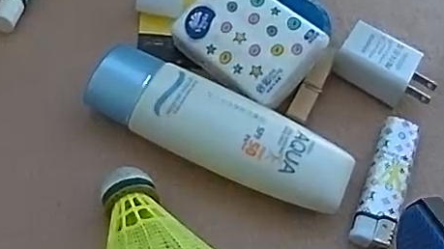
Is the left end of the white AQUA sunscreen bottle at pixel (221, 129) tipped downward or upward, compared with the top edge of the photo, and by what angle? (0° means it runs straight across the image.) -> 26° upward.
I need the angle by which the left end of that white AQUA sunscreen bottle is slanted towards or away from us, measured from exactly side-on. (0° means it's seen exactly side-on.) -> 4° away from us.
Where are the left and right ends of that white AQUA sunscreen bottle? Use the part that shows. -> (96, 66) and (347, 189)
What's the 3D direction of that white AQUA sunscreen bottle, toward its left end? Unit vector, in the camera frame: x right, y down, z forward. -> (-0.89, -0.44, 0.07)
